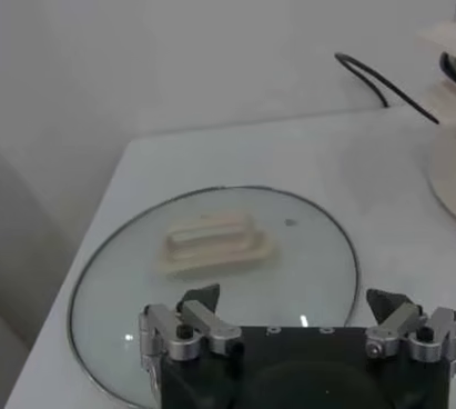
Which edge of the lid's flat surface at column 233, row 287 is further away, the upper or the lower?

The upper edge

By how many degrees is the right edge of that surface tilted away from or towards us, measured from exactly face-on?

10 degrees towards us

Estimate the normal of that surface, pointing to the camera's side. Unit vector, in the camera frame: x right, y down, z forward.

[-0.14, -0.78, -0.61]

